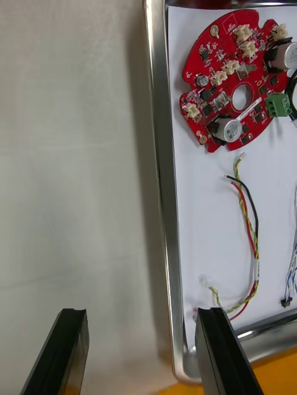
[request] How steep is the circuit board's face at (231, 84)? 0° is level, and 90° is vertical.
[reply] 8°.
